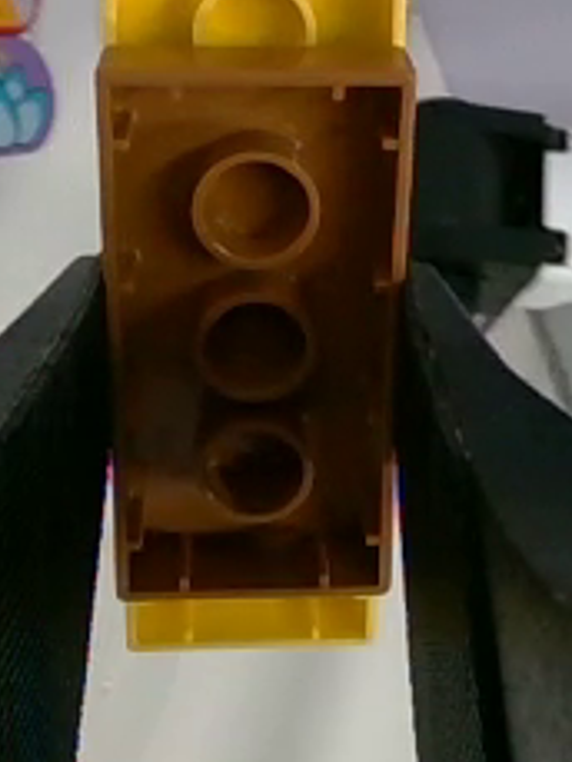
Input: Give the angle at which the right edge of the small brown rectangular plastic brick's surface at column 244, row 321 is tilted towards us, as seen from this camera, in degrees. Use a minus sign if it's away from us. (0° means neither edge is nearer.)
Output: -2
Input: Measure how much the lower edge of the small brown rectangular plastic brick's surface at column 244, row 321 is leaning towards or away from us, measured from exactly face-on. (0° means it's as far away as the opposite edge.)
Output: away from us by 26 degrees
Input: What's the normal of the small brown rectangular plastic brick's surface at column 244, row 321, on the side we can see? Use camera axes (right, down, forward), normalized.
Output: [0.06, 0.47, -0.88]
